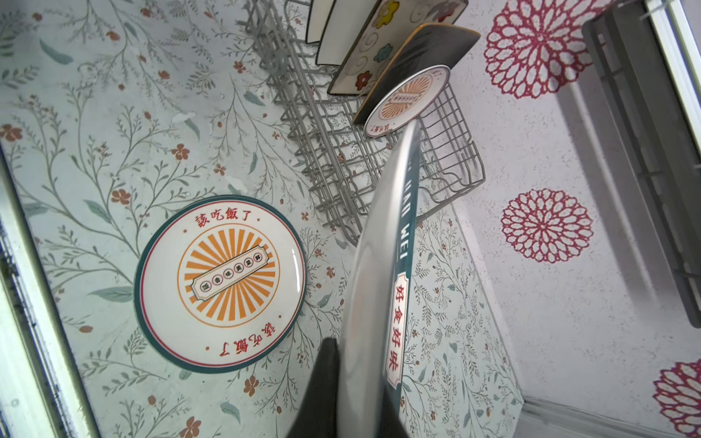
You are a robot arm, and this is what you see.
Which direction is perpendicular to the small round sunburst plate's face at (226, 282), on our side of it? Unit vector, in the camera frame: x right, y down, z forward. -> [0.61, -0.24, -0.76]
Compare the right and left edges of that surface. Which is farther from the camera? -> The right edge
